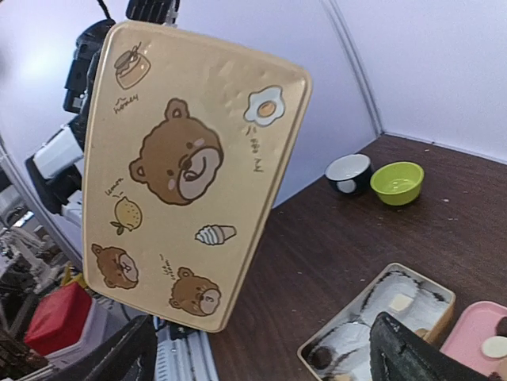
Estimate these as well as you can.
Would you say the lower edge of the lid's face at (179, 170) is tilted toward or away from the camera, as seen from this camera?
away
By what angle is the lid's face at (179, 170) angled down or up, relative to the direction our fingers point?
2° up
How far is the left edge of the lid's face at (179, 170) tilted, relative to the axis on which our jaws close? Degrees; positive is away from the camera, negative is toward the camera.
-7
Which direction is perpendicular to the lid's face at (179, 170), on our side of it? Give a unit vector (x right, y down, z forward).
(0.11, 0.37, -0.92)
